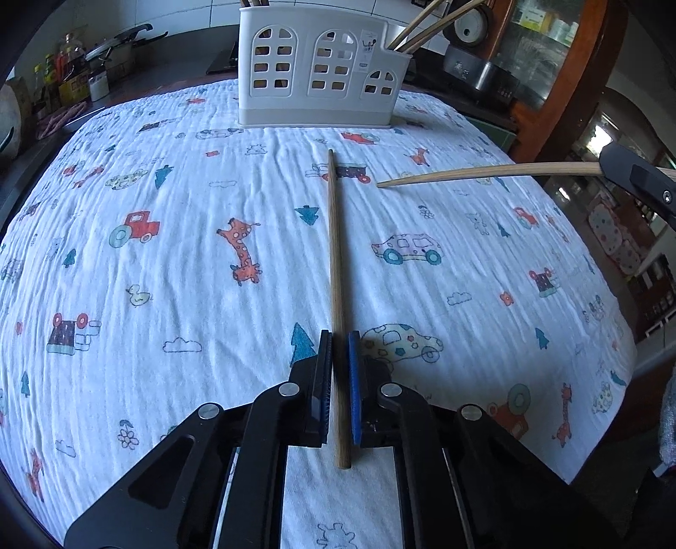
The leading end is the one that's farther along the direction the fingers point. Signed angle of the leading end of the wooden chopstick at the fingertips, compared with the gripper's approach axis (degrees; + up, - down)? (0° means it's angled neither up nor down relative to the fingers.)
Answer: 42
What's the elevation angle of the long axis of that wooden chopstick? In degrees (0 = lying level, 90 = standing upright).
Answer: 1°
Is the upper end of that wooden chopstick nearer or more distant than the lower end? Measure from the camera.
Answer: More distant
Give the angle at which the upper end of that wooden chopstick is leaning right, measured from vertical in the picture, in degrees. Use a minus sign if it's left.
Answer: -2
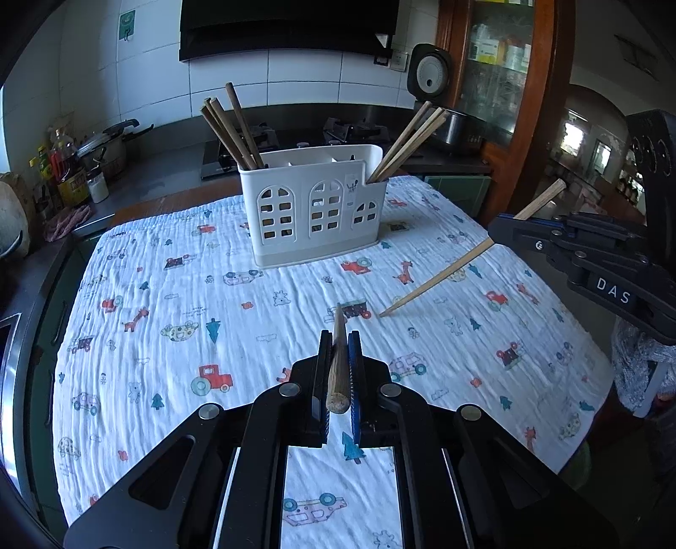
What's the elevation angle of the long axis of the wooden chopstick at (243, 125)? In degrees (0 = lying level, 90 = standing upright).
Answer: 73°
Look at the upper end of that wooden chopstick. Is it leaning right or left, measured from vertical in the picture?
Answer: Left
